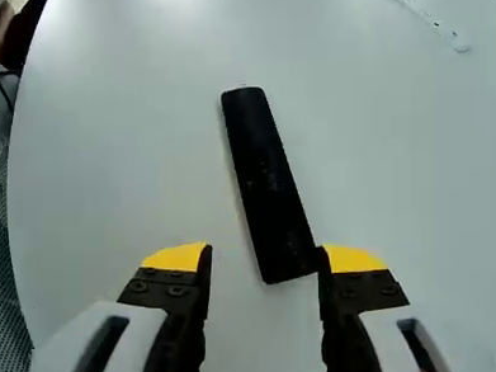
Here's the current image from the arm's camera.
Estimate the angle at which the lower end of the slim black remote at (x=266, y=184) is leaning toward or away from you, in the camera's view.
Toward by 24 degrees
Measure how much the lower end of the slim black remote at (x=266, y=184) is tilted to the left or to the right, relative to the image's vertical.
Right by 14 degrees
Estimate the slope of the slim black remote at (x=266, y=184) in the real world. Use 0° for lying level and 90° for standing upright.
0 degrees
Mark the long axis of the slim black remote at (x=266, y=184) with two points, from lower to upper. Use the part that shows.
(x=291, y=279) and (x=243, y=88)
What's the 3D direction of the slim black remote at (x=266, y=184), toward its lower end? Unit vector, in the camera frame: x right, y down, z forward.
[0.19, 0.91, -0.36]
